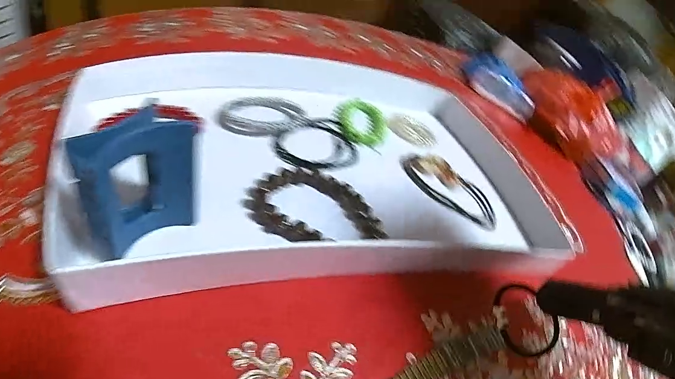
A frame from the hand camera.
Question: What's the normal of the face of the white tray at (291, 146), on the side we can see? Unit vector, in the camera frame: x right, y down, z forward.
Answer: x=0.33, y=-0.73, z=-0.60

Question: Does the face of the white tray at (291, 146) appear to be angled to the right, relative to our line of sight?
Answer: Yes

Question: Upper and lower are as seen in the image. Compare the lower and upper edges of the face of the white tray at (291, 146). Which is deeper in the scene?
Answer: Upper

